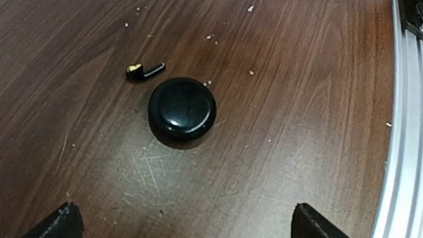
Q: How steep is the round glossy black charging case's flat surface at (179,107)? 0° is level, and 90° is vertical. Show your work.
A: Normal (right, down, forward): (0.18, -0.36, -0.92)
Up: (0.18, -0.36, -0.92)
Result: 0°.
